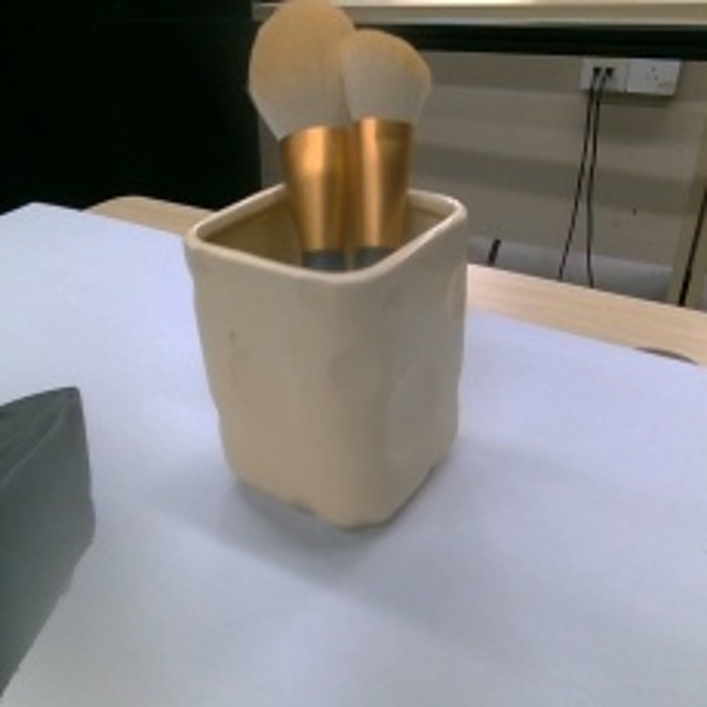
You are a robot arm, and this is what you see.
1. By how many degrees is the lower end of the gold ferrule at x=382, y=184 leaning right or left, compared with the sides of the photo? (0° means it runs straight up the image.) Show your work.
Ends: lower x=381, y=247; upper x=383, y=118
Result: Left by 1 degree.
